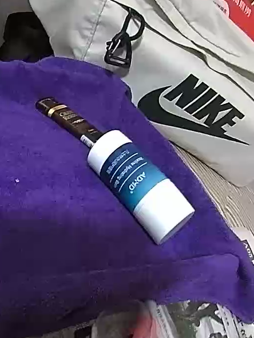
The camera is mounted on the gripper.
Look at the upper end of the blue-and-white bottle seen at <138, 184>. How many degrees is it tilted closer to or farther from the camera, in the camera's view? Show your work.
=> Ends: upper <94, 141>; lower <178, 230>
Axis, lower to upper (right, down, forward): [-0.68, -0.66, 0.32]
Result: 16° farther.
